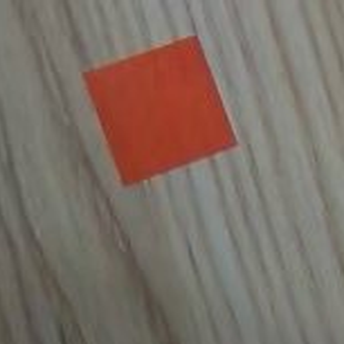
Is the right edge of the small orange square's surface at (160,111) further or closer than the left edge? closer
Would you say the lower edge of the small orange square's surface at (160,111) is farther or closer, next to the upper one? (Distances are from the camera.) closer
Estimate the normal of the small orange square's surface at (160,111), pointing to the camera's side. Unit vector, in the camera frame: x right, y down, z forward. x=-0.41, y=-0.37, z=-0.83
